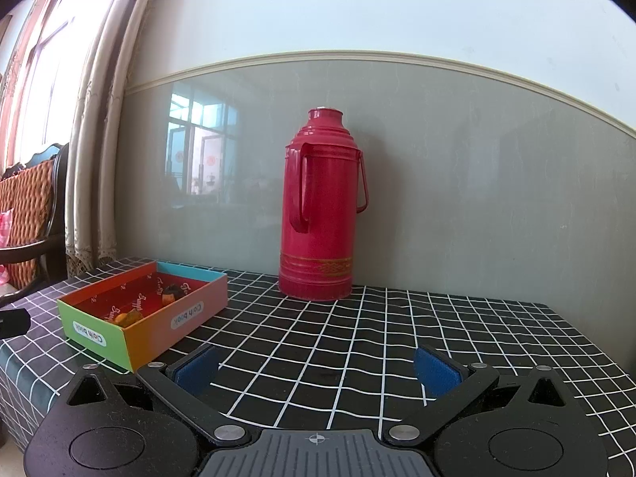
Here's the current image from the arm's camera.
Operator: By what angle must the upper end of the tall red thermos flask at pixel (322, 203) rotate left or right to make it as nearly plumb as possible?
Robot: turn it left by 1°
